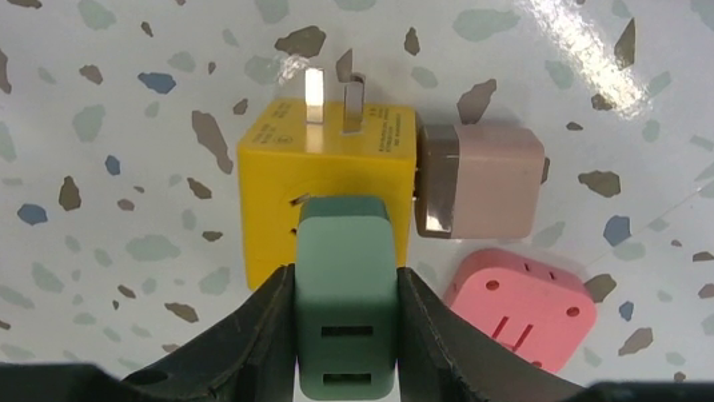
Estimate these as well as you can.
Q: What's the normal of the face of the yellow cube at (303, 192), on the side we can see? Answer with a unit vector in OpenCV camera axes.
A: [-0.07, 0.42, -0.90]
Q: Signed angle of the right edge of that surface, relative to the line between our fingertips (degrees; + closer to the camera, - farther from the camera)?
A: 4
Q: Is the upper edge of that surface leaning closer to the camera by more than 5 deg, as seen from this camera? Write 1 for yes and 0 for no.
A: 1
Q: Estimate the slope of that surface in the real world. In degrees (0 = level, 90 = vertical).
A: 2 deg
